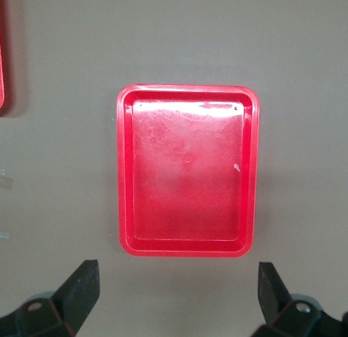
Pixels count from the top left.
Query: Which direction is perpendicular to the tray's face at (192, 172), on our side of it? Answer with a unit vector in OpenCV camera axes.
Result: [-0.09, 0.14, -0.99]
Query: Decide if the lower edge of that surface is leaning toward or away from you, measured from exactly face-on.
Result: Away
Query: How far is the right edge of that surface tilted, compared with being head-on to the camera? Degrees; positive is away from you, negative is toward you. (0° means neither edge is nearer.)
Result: -1
